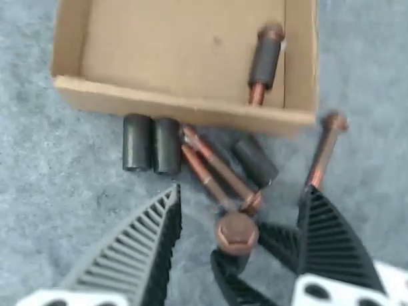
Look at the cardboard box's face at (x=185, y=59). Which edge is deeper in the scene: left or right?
Right.
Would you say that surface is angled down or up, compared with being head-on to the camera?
Up.
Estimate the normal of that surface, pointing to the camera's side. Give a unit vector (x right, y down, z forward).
x=0.19, y=-0.21, z=-0.96
